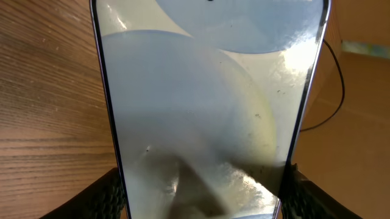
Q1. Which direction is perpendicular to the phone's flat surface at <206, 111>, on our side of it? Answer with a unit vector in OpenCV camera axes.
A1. x=0.00, y=0.42, z=-0.91

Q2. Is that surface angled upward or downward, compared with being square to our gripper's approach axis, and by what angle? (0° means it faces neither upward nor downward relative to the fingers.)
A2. upward by 1 degree

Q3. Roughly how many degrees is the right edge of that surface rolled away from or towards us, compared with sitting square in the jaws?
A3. 0 degrees

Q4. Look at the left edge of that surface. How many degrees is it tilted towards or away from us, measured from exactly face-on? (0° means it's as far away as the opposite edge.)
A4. towards us by 3 degrees

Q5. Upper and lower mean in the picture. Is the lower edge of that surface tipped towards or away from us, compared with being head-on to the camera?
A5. away from us

